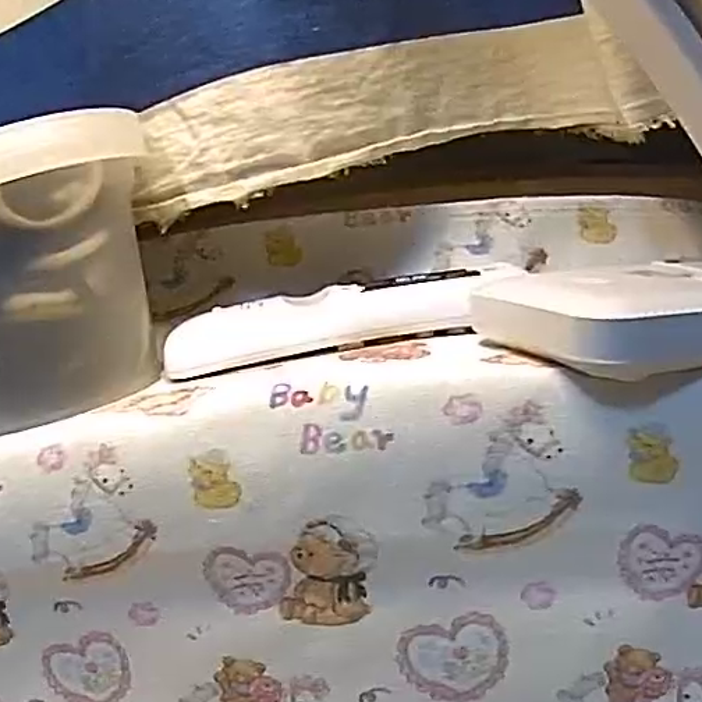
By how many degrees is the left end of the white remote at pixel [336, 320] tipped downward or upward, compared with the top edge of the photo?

9 degrees down.

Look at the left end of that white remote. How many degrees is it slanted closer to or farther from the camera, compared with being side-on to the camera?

0 degrees.

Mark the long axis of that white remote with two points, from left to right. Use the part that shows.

[158, 356] and [515, 297]

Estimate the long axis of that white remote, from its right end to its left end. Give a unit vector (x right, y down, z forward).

[-0.99, 0.17, 0.00]

